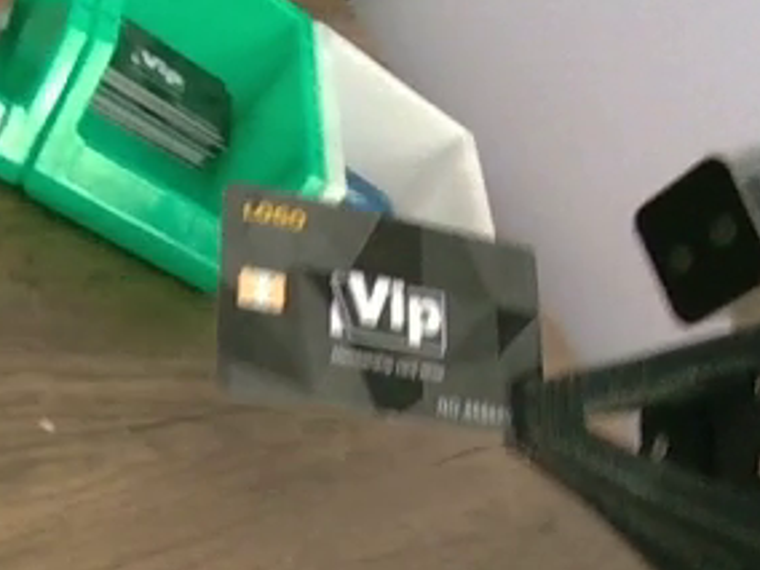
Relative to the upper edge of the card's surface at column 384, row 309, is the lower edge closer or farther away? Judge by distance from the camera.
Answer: Closer
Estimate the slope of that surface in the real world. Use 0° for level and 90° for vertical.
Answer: 29 degrees
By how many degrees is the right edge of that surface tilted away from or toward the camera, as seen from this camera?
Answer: Away from the camera by 26 degrees
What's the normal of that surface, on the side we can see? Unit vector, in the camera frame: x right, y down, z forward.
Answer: [0.41, -0.36, -0.84]
